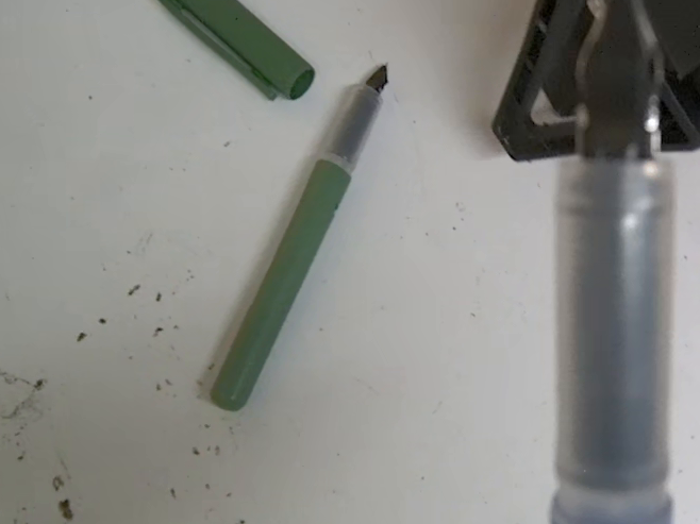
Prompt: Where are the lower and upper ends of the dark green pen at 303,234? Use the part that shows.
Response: 223,408 and 382,64

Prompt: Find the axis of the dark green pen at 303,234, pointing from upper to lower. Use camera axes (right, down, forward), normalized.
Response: (-0.39, 0.86, -0.31)

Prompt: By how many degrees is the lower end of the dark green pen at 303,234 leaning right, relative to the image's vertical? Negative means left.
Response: -25

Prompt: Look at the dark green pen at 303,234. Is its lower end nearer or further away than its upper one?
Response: nearer

